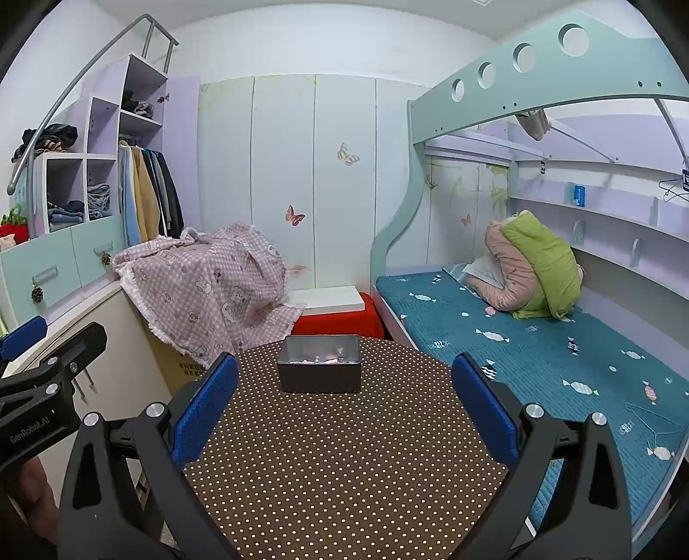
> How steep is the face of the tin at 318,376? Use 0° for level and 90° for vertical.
90 degrees
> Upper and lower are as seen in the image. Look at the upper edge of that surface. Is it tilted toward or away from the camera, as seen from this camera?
toward
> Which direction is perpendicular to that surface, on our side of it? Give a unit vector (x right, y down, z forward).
x=0.01, y=0.33, z=-0.94
